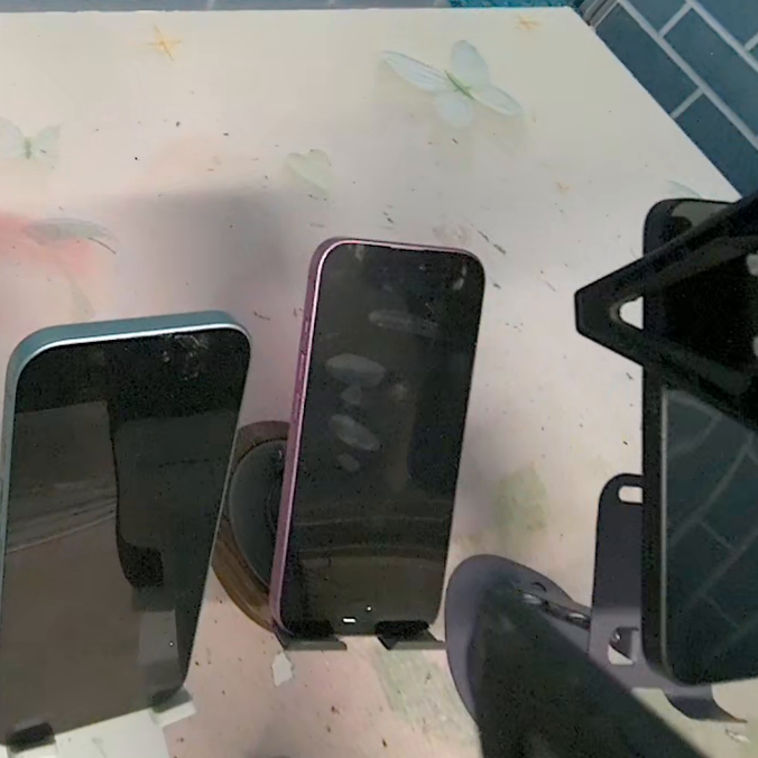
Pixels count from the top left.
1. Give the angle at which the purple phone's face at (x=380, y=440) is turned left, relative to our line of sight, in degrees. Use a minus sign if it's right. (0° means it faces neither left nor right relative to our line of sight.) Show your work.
Normal (right, down, forward): (0.49, 0.31, -0.82)
Result: -31
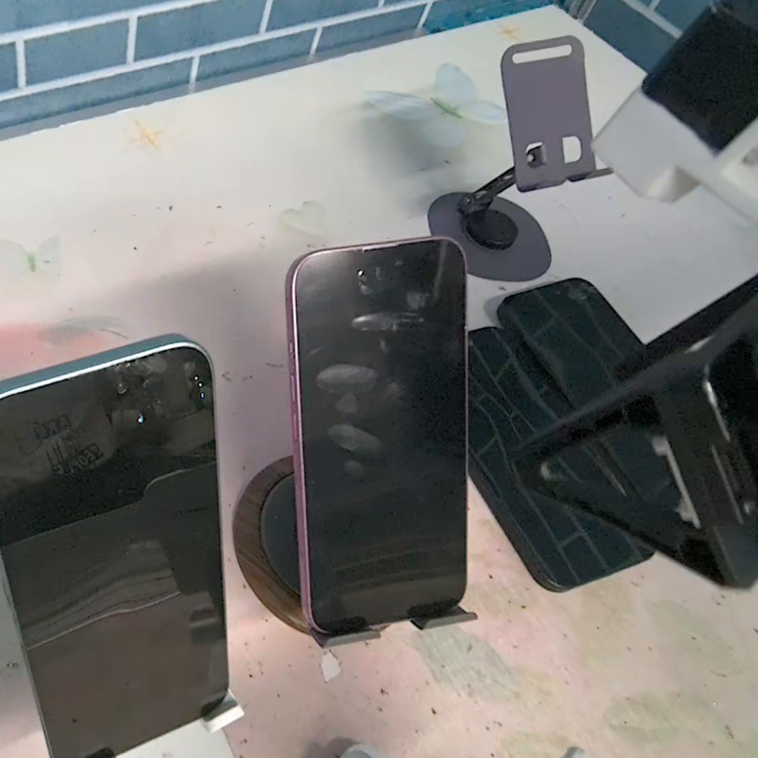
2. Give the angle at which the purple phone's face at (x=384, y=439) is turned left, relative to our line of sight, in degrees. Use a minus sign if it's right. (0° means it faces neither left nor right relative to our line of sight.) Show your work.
Normal (right, down, forward): (0.47, 0.16, -0.87)
Result: -29
